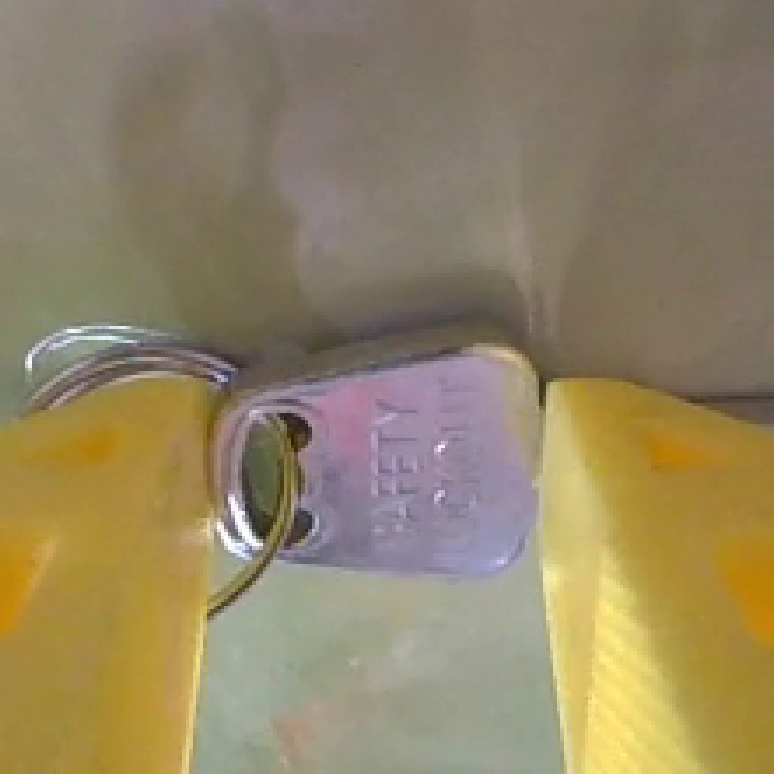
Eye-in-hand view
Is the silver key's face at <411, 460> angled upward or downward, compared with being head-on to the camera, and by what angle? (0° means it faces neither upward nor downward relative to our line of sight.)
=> 44 deg down.
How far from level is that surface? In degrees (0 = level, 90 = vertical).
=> 3 deg.
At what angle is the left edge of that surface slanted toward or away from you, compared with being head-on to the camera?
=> 4 deg toward.
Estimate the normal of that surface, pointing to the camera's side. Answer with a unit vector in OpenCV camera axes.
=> x=0.04, y=0.66, z=-0.75
